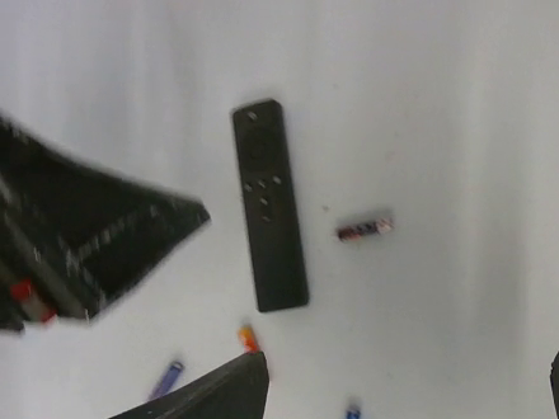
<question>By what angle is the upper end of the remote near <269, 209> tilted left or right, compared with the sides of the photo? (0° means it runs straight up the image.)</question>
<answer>Left by 8 deg.</answer>
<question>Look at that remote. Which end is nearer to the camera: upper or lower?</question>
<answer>Lower.</answer>
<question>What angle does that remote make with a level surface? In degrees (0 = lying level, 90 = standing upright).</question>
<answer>1 deg.</answer>
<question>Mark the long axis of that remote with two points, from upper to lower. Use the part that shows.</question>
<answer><254, 101> and <284, 309></answer>
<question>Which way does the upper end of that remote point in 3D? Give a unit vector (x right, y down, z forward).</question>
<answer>[-0.12, -0.96, 0.24]</answer>
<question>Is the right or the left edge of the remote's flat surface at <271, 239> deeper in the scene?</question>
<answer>Left.</answer>
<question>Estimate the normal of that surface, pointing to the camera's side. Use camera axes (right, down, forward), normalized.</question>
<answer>[-0.50, -0.13, -0.86]</answer>
